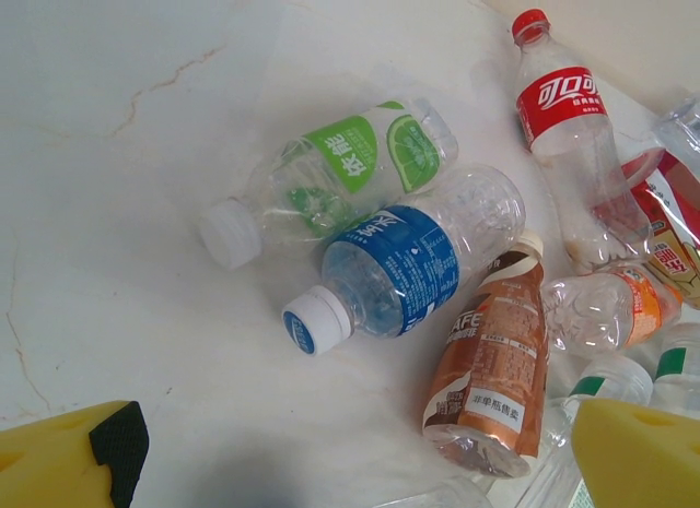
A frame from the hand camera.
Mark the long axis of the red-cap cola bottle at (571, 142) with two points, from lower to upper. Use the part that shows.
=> (615, 266) and (525, 12)
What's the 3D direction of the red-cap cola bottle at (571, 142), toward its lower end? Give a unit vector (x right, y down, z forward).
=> [0.17, 0.94, -0.29]
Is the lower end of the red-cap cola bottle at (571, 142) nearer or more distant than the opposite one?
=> Nearer.
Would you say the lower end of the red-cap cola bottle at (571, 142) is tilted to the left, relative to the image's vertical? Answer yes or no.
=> No.
